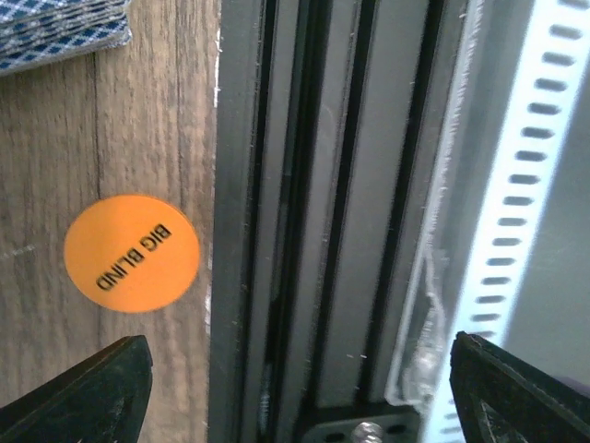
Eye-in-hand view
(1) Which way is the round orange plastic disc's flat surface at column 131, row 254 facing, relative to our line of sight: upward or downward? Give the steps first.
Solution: Normal (right, down, forward): [0.25, 0.26, -0.93]
Result: downward
